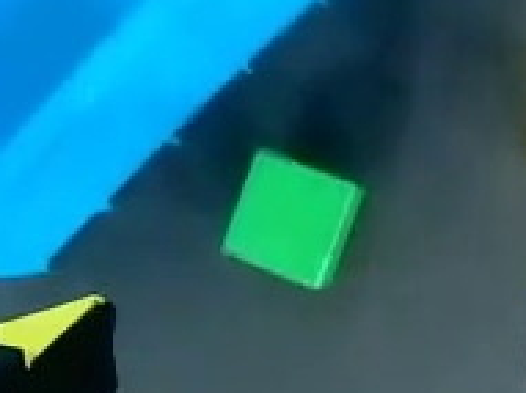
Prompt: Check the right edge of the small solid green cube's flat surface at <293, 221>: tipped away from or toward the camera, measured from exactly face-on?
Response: Toward

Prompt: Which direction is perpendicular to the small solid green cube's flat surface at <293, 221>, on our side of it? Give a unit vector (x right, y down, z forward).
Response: x=-0.26, y=-0.02, z=-0.97

